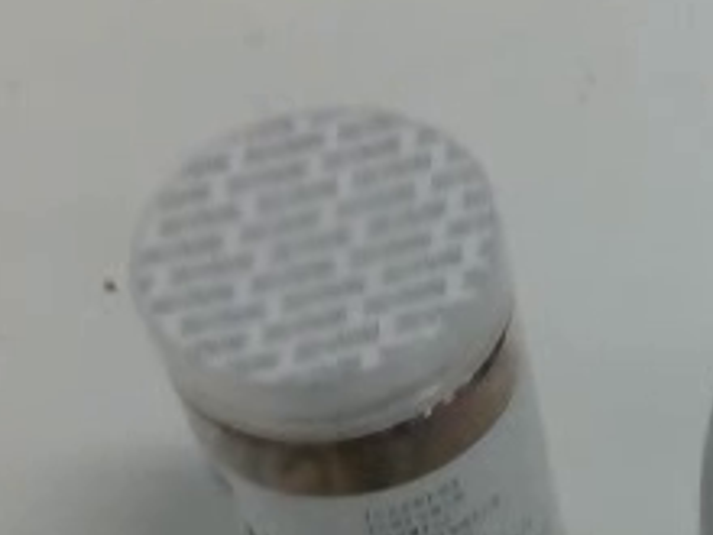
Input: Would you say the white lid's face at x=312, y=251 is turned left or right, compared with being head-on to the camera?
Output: left
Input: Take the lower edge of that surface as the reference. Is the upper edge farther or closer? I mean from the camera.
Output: farther
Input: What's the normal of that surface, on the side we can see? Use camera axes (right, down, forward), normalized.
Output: x=-0.19, y=-0.64, z=-0.75
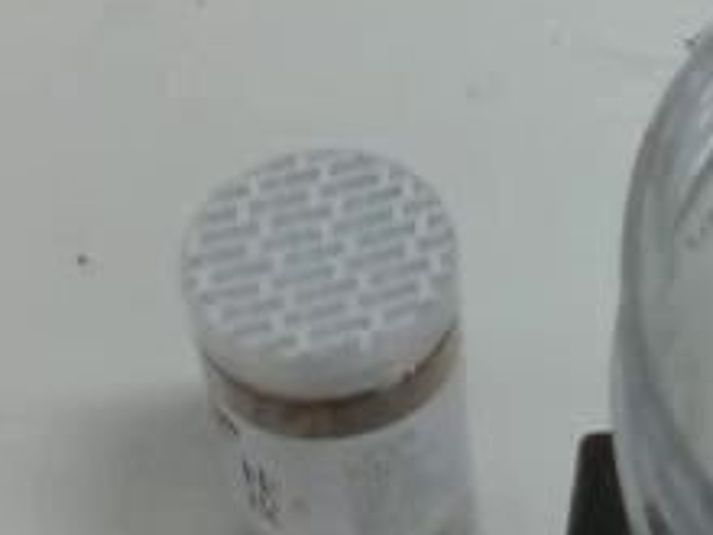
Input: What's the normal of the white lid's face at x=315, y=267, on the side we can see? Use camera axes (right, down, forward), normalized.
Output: x=-0.09, y=-0.61, z=-0.78
